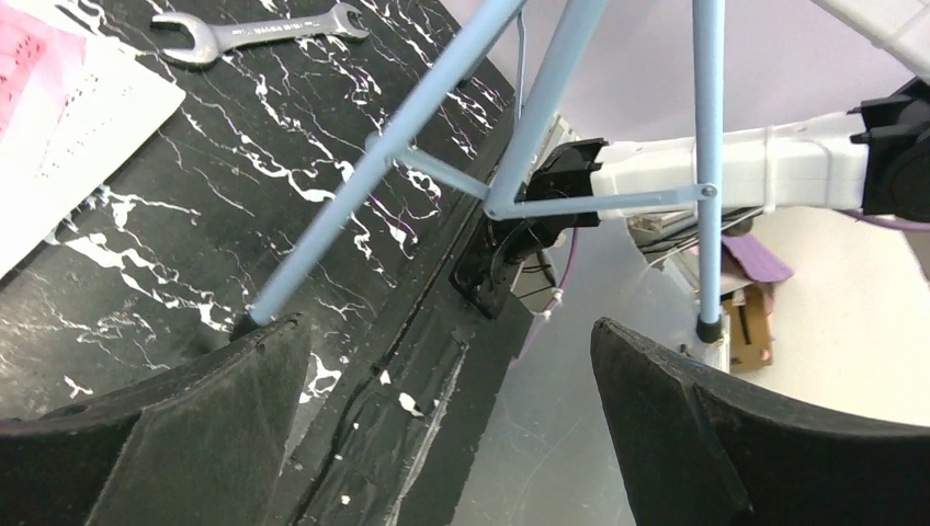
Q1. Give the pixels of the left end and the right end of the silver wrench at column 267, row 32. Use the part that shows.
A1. column 158, row 45 and column 366, row 21

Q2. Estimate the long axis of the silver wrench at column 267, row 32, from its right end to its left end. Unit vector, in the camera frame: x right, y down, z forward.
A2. x=-0.54, y=0.44, z=-0.72

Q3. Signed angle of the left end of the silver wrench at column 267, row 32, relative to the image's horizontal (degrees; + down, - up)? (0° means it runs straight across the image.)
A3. 7

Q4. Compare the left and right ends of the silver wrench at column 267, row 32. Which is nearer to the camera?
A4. Left

